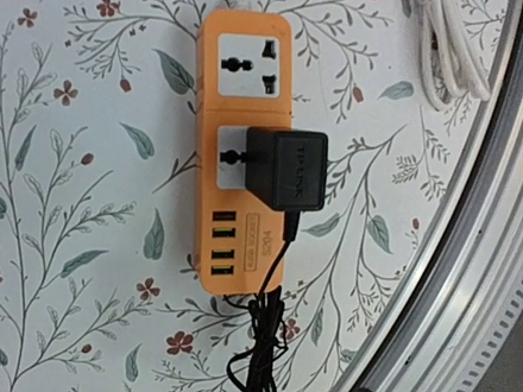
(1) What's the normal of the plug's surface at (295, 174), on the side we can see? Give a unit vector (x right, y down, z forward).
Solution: (0.25, 0.19, -0.95)
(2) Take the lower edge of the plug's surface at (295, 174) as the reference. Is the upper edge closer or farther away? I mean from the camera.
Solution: closer
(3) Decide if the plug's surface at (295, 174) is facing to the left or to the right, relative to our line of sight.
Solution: right
